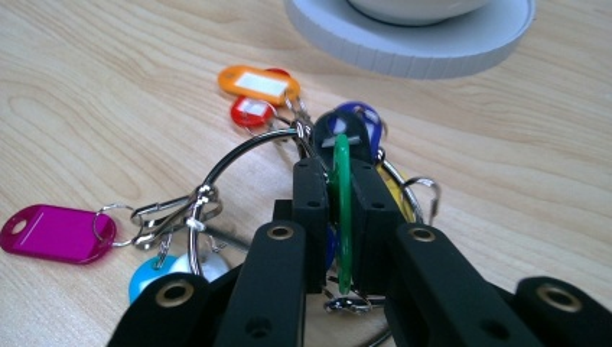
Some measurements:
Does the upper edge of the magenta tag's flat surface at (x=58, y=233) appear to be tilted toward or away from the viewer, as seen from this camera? away
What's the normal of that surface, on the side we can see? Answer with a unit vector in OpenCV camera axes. (0.01, -0.50, -0.87)
